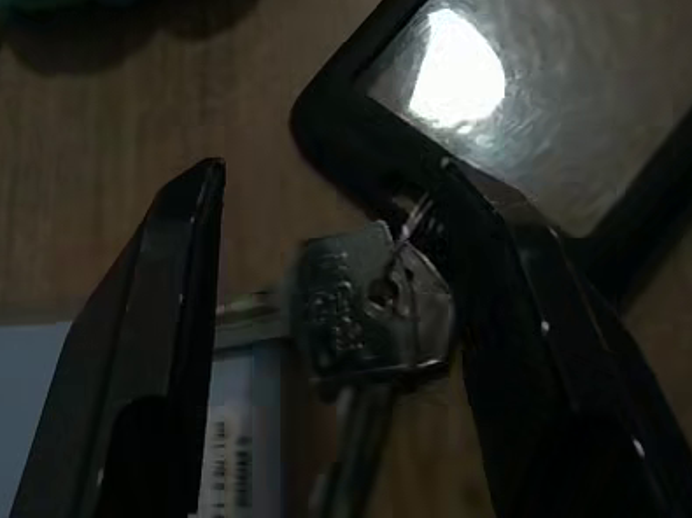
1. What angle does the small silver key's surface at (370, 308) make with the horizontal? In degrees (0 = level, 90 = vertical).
1°.
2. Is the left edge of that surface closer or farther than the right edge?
Farther.
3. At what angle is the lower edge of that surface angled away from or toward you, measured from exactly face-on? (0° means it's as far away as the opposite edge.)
10° toward.
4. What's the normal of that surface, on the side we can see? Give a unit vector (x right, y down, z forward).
(-0.30, -0.23, -0.92)
